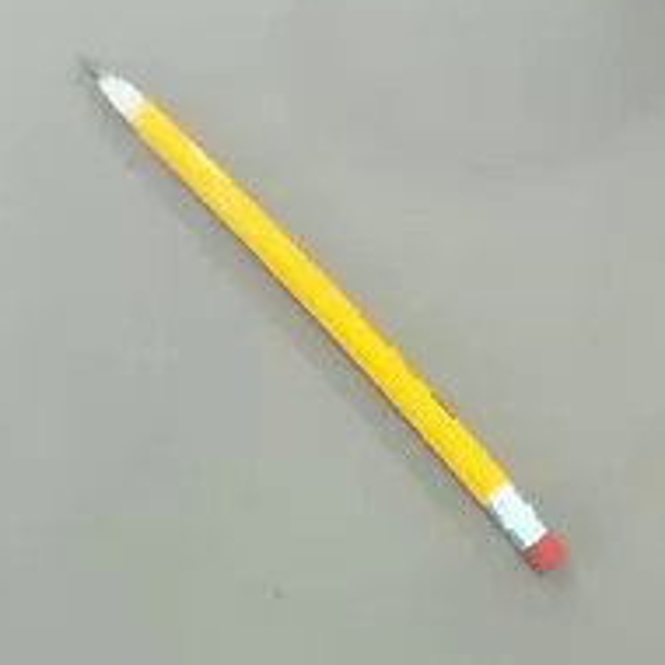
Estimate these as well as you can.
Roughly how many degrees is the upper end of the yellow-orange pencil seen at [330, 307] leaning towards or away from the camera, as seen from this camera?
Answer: Away by 22 degrees.
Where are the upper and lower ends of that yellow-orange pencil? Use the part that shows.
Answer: [87, 62] and [556, 567]
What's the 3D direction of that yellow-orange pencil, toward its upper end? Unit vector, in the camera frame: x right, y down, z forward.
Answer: (-0.63, -0.70, 0.33)
